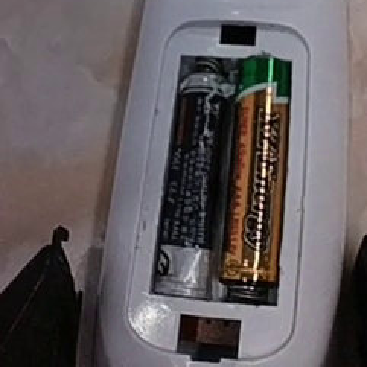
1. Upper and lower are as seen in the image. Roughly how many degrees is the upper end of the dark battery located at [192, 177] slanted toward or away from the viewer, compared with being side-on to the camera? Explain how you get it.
Ends: upper [205, 57]; lower [179, 296]
Axis, lower to upper (right, down, forward): [0.11, -0.98, 0.16]
Result: away from the viewer by 10°
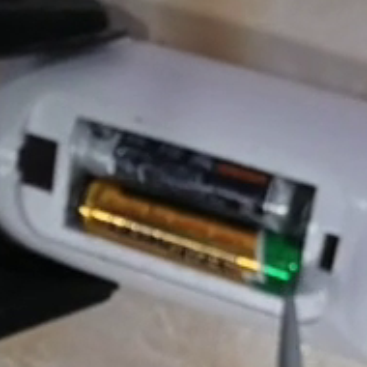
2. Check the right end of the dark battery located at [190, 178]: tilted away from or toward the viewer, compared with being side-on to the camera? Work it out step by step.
Ends: right [308, 214]; left [72, 141]
Axis, left to right (right, down, forward): [0.89, 0.28, -0.37]
Result: toward the viewer
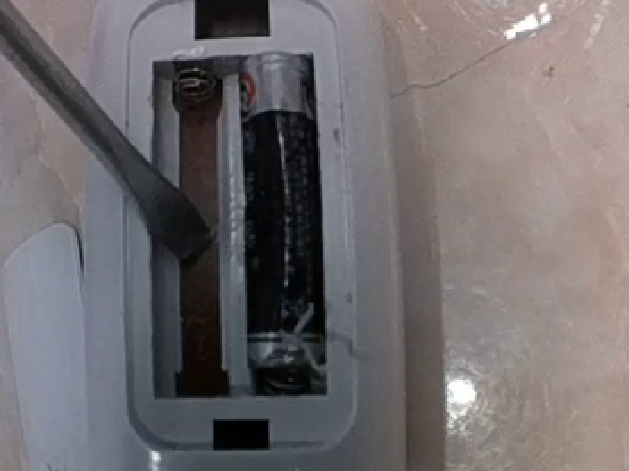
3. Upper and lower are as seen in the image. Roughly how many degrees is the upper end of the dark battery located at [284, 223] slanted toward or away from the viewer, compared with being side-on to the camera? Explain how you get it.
Ends: upper [273, 52]; lower [292, 394]
Axis, lower to upper (right, down, forward): [-0.05, -0.98, 0.19]
Result: away from the viewer by 13°
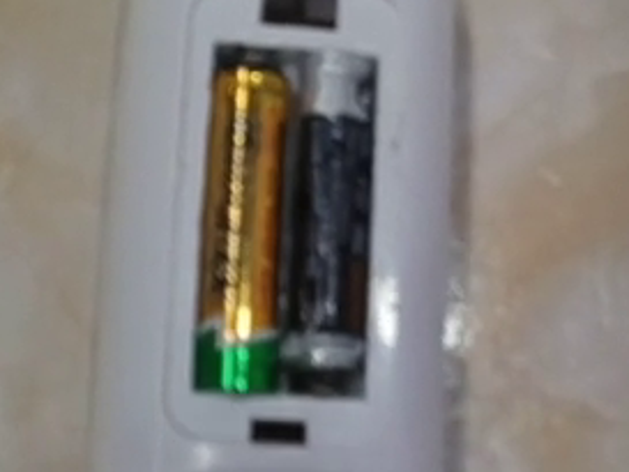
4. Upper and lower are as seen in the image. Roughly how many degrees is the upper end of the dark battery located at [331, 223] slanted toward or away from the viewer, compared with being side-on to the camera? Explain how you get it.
Ends: upper [337, 51]; lower [327, 394]
Axis, lower to upper (right, down, forward): [0.03, -0.97, 0.23]
Result: away from the viewer by 14°
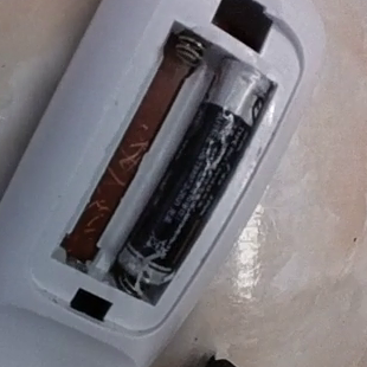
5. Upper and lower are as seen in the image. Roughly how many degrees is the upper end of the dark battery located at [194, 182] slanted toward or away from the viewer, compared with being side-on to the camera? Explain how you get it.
Ends: upper [252, 66]; lower [128, 292]
Axis, lower to upper (right, down, forward): [0.49, -0.87, -0.04]
Result: toward the viewer by 1°
